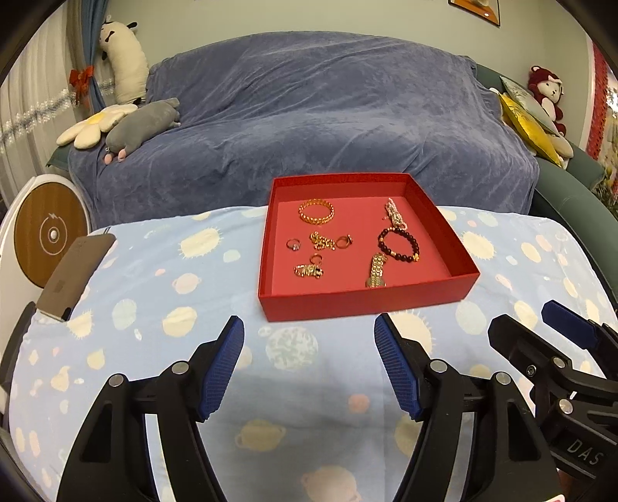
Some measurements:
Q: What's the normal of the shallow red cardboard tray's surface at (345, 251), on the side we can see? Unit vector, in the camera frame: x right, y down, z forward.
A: (-0.06, -0.71, -0.70)
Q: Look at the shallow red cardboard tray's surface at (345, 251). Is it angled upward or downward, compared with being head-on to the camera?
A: Upward
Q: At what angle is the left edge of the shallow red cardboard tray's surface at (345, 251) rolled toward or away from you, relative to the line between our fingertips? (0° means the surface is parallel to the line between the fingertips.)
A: 4 deg away from me
